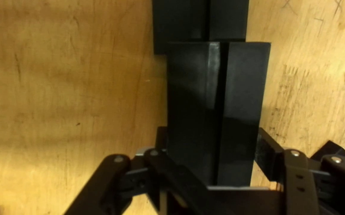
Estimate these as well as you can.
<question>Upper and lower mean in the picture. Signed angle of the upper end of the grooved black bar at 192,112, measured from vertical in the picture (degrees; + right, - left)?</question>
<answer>-2</answer>
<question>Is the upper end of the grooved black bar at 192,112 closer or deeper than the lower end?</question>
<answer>closer</answer>
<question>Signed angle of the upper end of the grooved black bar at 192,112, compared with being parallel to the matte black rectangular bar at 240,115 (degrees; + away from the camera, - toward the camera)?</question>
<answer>0</answer>
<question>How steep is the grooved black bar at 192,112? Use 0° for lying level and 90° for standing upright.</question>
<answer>0 degrees</answer>
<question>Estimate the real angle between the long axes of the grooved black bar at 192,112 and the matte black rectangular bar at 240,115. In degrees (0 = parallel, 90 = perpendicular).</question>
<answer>4 degrees</answer>
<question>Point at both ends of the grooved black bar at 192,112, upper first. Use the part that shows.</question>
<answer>190,42 and 194,184</answer>
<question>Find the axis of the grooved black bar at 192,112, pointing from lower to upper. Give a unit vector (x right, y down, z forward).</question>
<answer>x=-0.06, y=-0.95, z=-0.29</answer>
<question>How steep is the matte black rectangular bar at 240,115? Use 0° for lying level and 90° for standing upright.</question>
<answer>1 degree</answer>
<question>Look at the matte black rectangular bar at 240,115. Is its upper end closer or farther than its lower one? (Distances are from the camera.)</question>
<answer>closer</answer>
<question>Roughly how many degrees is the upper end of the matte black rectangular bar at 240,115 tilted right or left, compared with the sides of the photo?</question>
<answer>7 degrees right</answer>
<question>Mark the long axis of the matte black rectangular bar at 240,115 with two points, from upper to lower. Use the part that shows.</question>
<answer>249,42 and 232,187</answer>
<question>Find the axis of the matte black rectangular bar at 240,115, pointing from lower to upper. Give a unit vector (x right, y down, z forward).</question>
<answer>x=0.01, y=-0.95, z=-0.30</answer>
